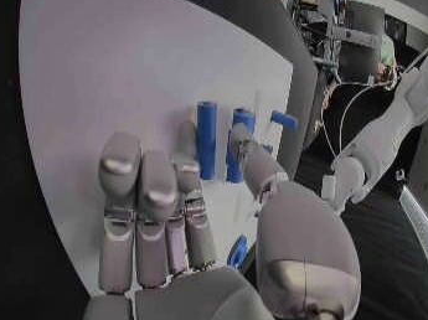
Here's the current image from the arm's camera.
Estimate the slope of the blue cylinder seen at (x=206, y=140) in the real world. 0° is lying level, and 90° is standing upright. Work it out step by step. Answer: Ends: lower (x=208, y=179); upper (x=205, y=102)
Axis, upper to lower (right, down, forward): x=0.03, y=0.85, z=0.53
Up: x=0.75, y=0.33, z=-0.57
Result: 0 degrees
